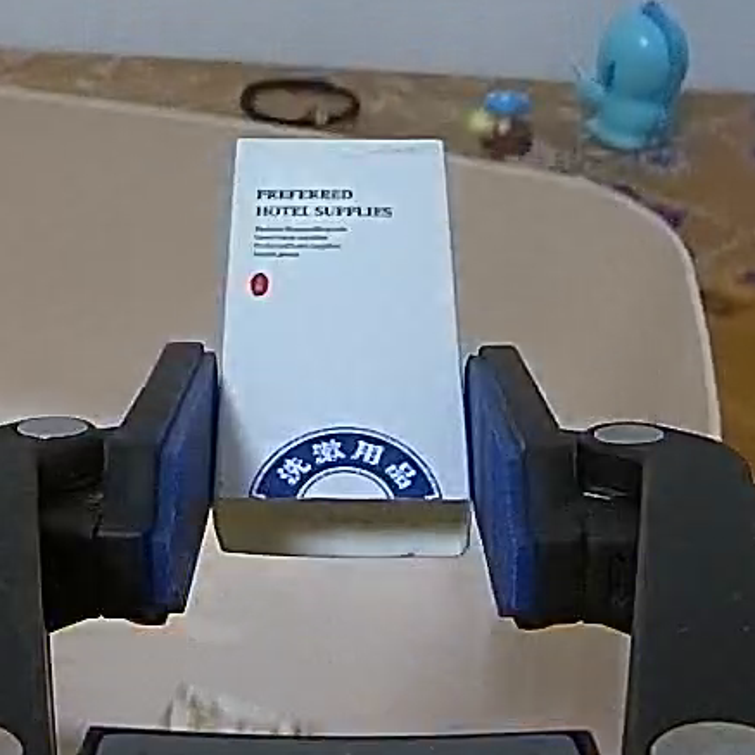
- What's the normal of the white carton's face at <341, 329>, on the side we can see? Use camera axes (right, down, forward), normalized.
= x=0.02, y=-0.57, z=-0.82
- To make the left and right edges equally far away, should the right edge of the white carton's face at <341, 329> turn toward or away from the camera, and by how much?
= 0 degrees
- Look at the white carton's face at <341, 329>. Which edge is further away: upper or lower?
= Upper
